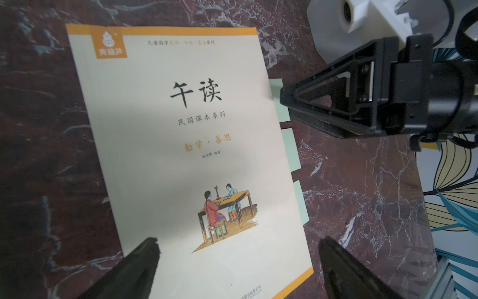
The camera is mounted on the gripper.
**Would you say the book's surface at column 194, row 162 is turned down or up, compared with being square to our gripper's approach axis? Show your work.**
Normal (right, down, forward): (0.49, -0.13, -0.86)
Fingers: (0.00, -0.46, 0.89)
Result: up

